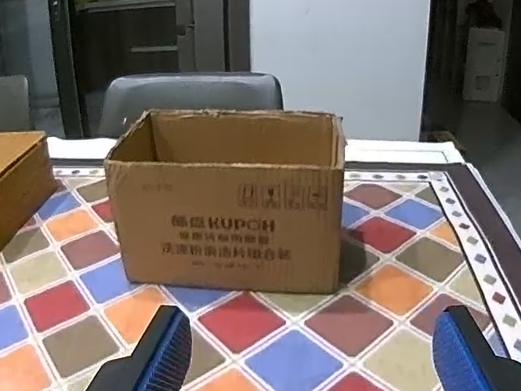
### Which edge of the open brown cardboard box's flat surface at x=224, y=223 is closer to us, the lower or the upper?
Upper

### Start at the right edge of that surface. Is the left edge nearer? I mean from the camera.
No

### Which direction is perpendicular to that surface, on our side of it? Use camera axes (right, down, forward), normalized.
[-0.13, 0.50, -0.85]

